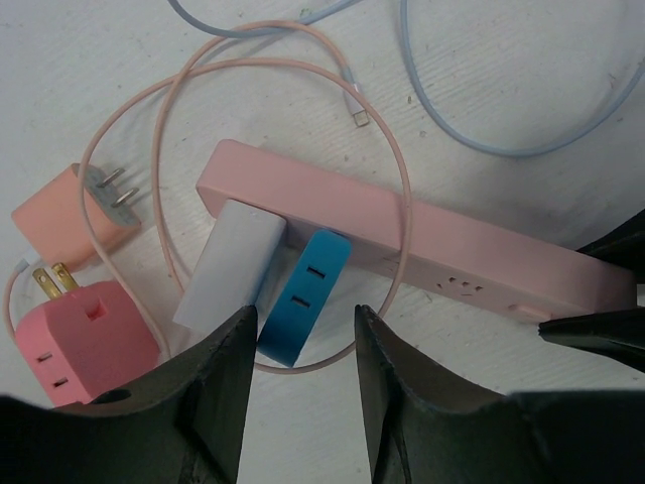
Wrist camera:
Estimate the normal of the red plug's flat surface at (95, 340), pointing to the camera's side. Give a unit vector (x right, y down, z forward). x=0.89, y=-0.45, z=-0.12
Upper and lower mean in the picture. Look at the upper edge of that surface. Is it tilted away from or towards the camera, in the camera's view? Away.
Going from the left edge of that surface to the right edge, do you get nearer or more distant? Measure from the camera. More distant.
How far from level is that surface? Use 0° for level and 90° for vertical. 90°.
